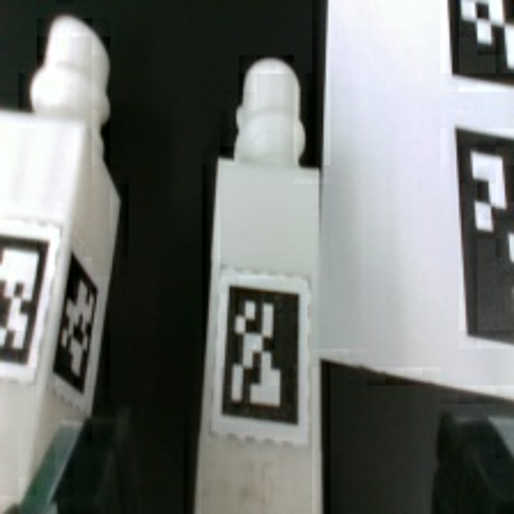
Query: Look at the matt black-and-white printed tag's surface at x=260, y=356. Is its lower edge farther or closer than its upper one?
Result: Closer.
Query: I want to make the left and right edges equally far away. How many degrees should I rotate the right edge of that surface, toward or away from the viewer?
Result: 0°.
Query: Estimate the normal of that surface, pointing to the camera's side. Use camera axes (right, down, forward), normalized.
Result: [-0.01, -0.39, -0.92]
